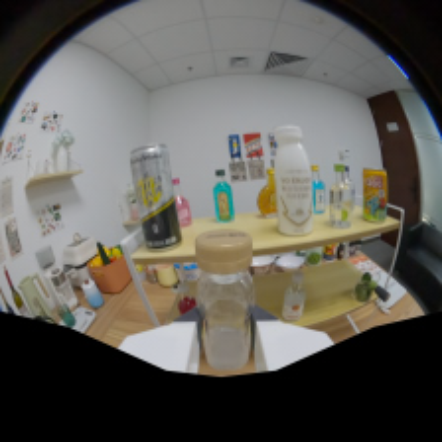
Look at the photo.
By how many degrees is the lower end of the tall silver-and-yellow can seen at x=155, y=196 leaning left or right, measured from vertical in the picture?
right by 11 degrees
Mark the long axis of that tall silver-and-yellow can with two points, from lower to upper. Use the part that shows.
x=167, y=248 and x=147, y=145
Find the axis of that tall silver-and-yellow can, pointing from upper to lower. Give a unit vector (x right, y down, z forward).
[0.14, 0.95, 0.26]
